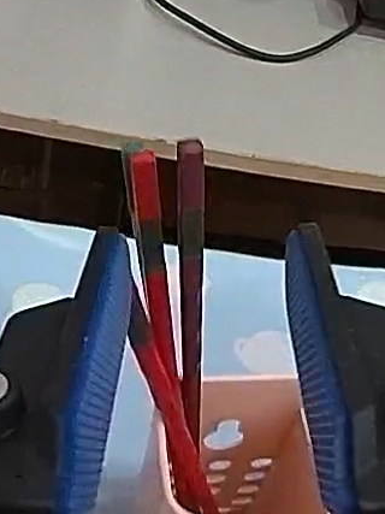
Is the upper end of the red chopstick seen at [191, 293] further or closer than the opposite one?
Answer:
closer
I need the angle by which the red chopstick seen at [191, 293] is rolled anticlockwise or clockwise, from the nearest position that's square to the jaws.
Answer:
0 degrees
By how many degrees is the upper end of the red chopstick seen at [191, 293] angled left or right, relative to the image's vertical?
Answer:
0 degrees
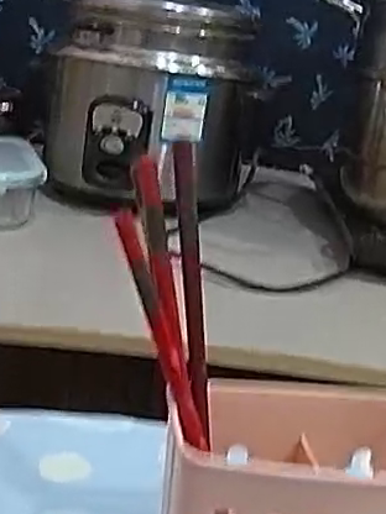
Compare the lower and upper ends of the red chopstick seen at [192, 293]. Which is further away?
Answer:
lower
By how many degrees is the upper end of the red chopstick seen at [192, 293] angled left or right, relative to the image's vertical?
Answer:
4 degrees left
